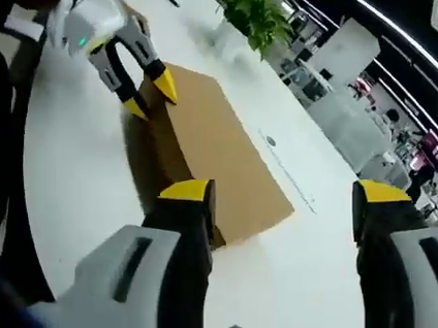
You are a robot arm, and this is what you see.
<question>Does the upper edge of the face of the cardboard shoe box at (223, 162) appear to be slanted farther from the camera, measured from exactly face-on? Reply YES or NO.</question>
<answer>YES</answer>
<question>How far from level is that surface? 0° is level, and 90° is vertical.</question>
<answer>1 deg</answer>
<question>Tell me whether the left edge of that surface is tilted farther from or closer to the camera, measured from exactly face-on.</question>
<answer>closer</answer>
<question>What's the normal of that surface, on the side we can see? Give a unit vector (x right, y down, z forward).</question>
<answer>(0.61, -0.50, -0.61)</answer>
